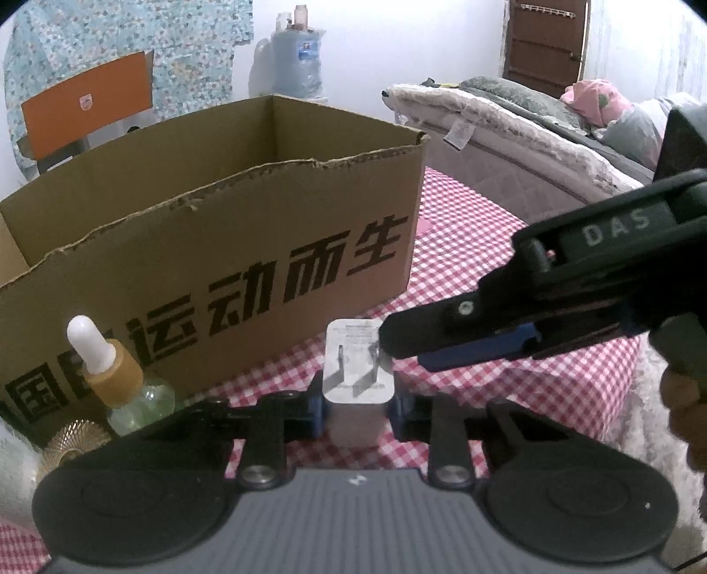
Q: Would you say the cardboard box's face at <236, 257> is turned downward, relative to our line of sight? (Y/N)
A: Y
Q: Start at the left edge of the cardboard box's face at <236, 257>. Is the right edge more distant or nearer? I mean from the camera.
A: More distant.
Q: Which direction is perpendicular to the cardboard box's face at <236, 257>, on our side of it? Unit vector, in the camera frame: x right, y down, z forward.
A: [0.56, 0.58, -0.59]
